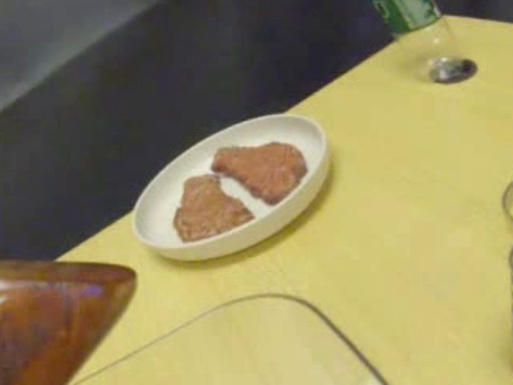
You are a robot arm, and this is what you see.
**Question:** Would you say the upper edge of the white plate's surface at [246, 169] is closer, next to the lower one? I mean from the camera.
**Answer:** No.

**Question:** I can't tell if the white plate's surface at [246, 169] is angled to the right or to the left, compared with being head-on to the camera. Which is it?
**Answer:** To the left.

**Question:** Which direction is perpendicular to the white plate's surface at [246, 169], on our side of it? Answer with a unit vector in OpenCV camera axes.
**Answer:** x=-0.39, y=-0.76, z=-0.52

